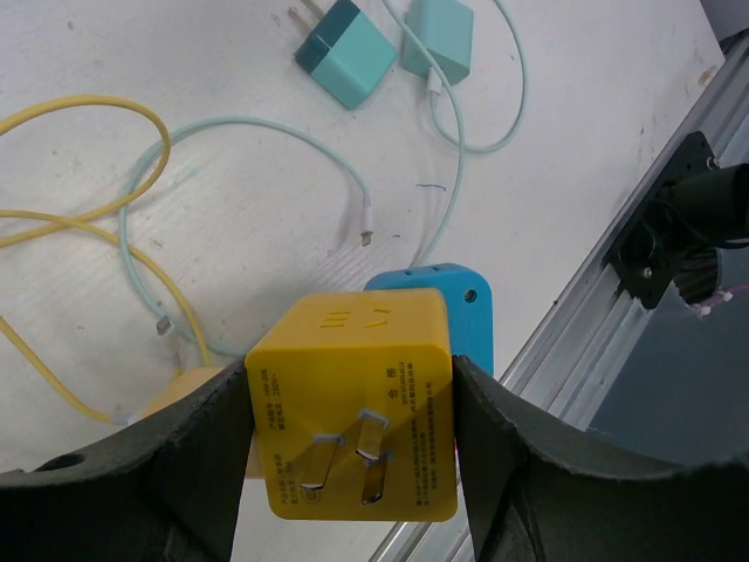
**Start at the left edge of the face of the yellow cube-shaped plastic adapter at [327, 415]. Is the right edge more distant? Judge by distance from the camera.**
no

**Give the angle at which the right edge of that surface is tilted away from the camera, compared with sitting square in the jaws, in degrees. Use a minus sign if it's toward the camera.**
-7

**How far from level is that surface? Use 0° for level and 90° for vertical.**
38 degrees

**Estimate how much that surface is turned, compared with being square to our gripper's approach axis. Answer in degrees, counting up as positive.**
38

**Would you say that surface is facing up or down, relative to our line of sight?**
down

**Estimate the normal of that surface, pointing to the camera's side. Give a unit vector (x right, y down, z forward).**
(-0.12, 0.17, -0.98)

